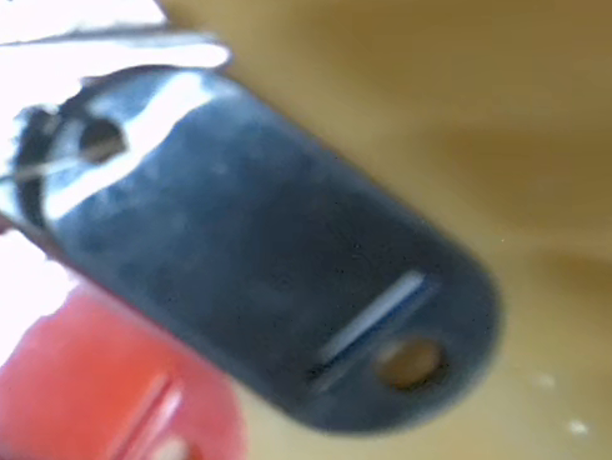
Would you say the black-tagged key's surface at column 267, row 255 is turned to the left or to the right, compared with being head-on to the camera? To the right
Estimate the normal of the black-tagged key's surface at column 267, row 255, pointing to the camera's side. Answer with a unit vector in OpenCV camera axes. [0.53, 0.25, -0.81]
